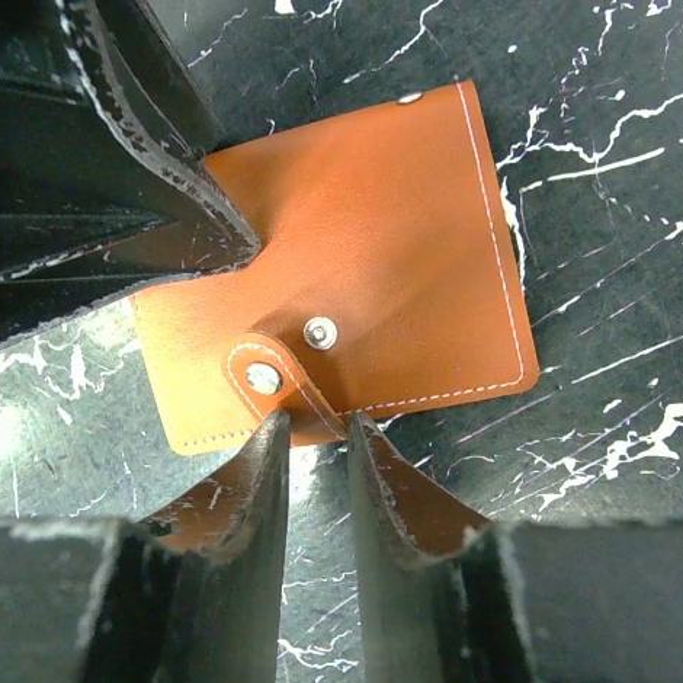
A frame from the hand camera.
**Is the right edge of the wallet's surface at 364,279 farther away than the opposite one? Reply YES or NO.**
NO

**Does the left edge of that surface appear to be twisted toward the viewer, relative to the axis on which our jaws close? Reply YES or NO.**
NO

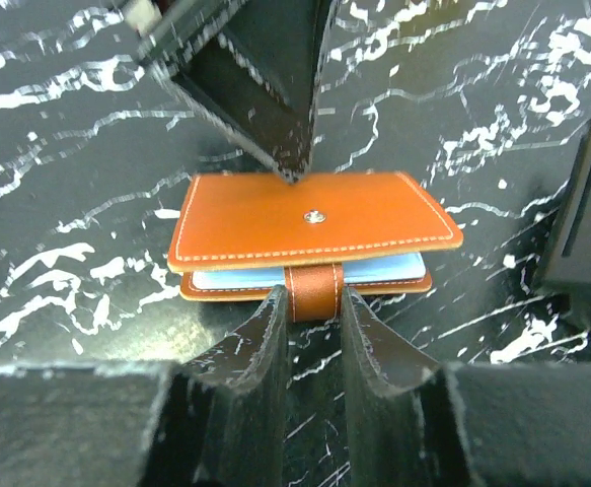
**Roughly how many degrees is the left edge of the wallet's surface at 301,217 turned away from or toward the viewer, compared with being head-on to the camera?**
away by 2°

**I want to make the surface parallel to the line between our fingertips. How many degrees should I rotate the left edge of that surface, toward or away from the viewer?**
turn it away from the viewer by 1°

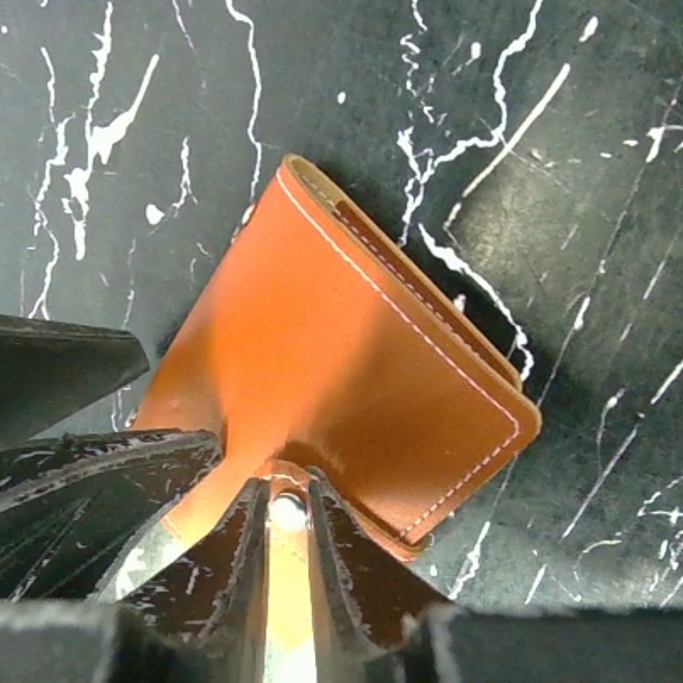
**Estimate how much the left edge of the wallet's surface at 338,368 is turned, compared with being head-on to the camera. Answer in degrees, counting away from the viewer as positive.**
34

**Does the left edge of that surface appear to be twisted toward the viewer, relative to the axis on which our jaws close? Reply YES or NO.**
NO

